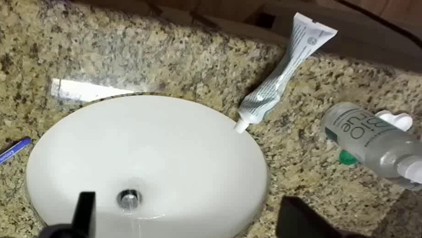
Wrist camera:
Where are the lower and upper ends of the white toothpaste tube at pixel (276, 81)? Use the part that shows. (237, 132) and (321, 22)
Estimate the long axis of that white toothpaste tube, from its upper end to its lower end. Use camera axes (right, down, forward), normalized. x=-0.54, y=0.80, z=0.26
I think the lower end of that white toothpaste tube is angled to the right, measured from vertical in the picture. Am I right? no
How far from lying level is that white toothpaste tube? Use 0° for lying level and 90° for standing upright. 3 degrees
